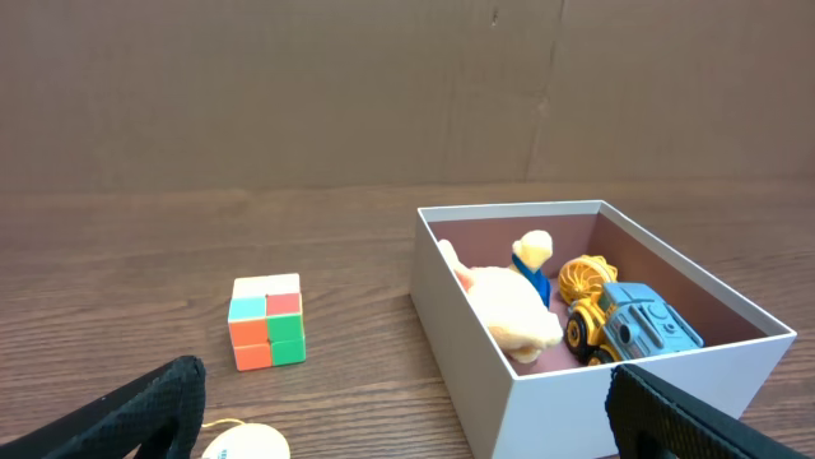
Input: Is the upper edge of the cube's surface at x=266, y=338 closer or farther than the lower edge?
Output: Closer.
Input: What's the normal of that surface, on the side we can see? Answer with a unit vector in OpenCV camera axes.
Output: [0.24, 0.52, -0.82]
